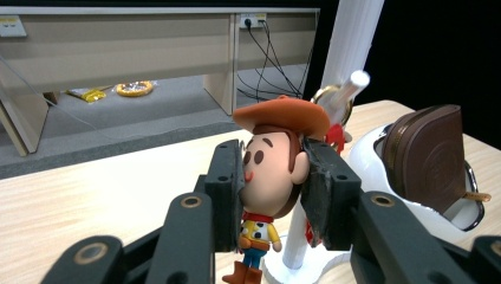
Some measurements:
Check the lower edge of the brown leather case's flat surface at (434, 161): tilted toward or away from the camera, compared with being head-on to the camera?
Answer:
Away from the camera.
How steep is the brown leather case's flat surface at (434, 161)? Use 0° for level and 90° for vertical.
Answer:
66 degrees.
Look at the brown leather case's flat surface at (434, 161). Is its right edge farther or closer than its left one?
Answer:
Farther.
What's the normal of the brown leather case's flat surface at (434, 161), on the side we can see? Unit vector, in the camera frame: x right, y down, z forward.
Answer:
[0.33, 0.18, -0.93]
